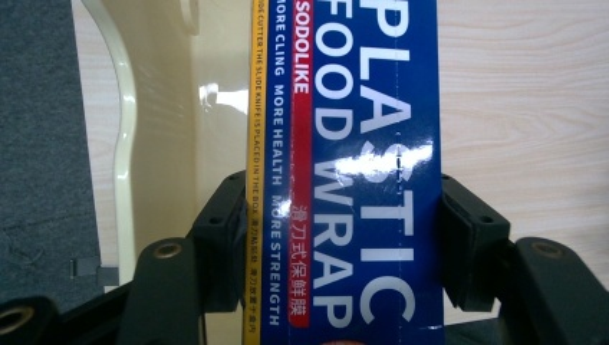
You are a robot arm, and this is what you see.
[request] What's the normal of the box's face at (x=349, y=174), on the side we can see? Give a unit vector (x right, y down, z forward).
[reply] (0.07, -0.10, -0.99)
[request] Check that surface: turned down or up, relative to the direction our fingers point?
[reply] Up.
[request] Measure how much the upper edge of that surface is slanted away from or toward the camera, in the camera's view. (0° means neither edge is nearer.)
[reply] 5° away from the camera.
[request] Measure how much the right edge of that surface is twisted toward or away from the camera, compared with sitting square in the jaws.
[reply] 4° away from the camera.
